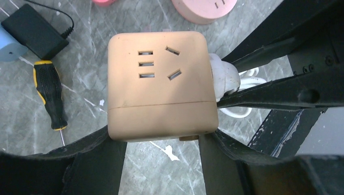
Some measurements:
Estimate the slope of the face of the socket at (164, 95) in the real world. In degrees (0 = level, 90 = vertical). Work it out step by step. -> Normal (right, down, forward): [0.10, -0.24, -0.97]
Up: [0.30, 0.12, -0.95]
Result: 24 degrees
